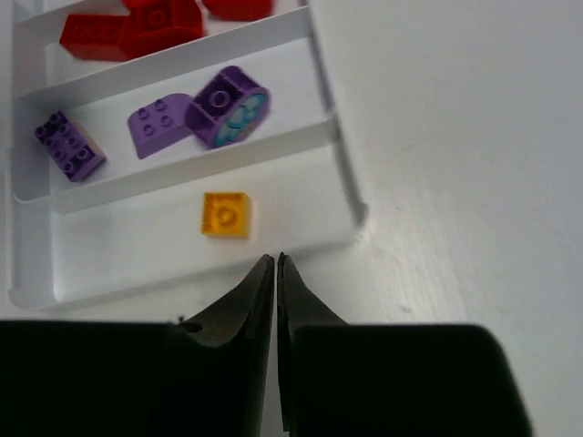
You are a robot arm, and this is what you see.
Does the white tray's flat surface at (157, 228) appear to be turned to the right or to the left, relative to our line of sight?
Left
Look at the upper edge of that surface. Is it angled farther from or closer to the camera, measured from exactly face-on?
Farther
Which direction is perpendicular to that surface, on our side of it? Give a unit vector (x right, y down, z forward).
[-0.16, -0.20, -0.97]
